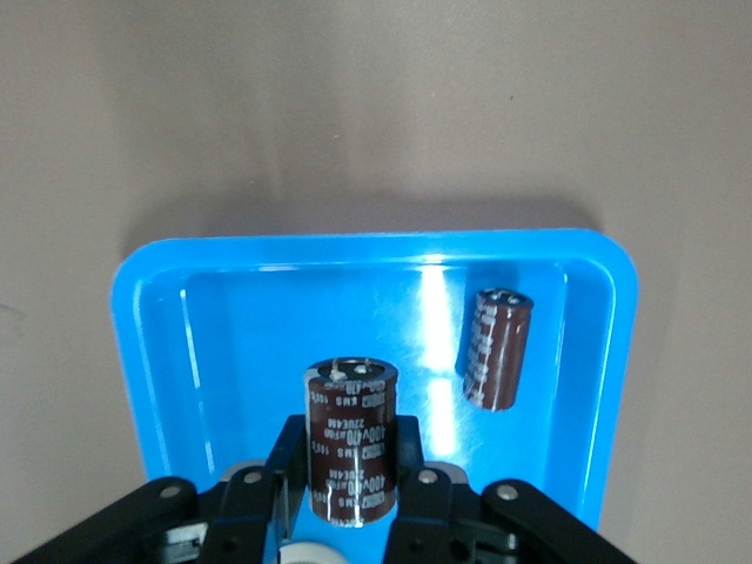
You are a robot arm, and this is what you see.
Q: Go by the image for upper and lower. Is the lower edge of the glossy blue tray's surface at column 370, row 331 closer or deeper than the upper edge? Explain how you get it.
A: Normal (right, down, forward): (0.02, 0.29, -0.96)
Result: deeper
